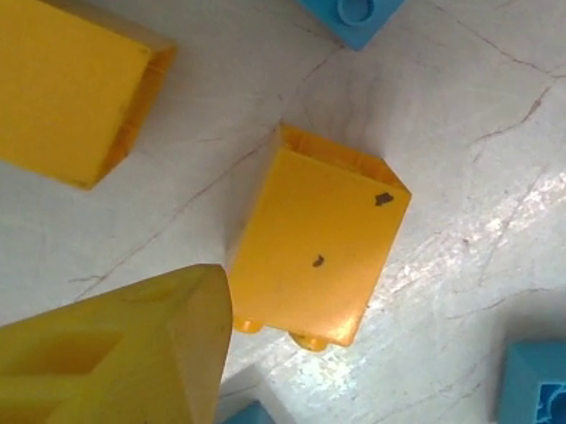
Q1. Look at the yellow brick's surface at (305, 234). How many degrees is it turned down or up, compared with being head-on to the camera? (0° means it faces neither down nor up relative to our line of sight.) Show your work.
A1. Normal (right, down, forward): [0.03, 0.34, -0.94]
Result: Down by 22°.

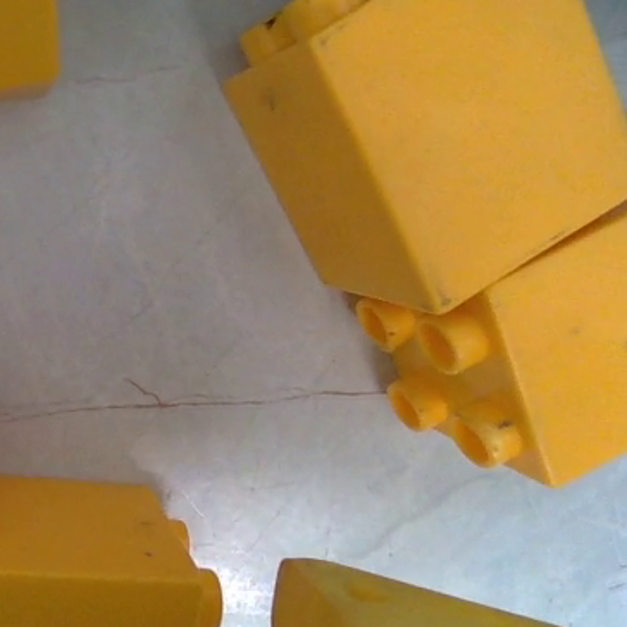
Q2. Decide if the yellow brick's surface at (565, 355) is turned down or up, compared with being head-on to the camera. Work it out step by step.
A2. Normal (right, down, forward): [0.43, 0.17, -0.89]
Result: Down.

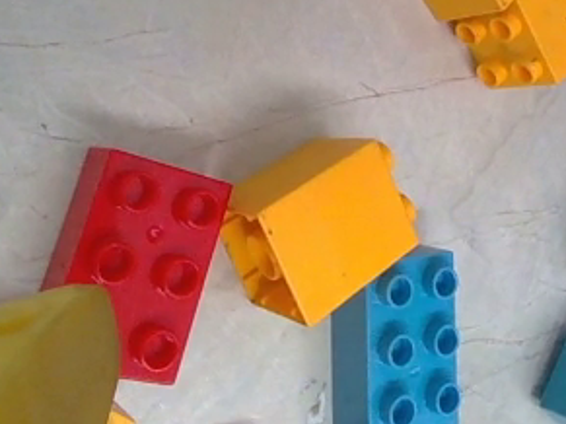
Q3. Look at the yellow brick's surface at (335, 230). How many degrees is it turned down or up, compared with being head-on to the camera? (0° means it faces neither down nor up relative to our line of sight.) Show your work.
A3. Normal (right, down, forward): [0.47, 0.06, -0.88]
Result: Down by 5°.

